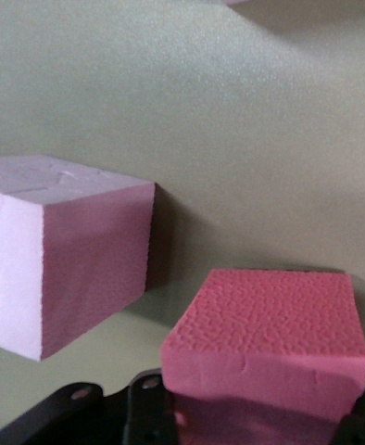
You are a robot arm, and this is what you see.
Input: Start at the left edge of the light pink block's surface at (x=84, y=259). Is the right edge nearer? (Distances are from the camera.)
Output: No.
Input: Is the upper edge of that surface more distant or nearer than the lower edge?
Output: Nearer.
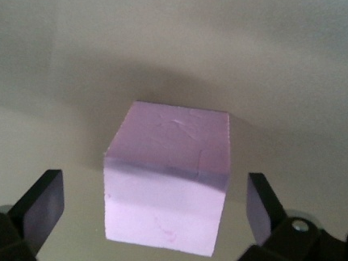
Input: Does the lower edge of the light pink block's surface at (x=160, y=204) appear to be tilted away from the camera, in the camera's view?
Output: Yes.
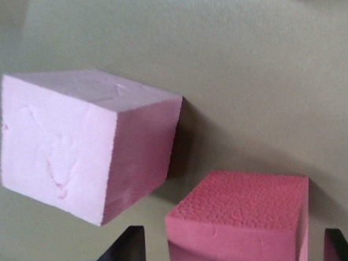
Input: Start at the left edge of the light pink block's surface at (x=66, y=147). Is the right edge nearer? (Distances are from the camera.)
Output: Yes.
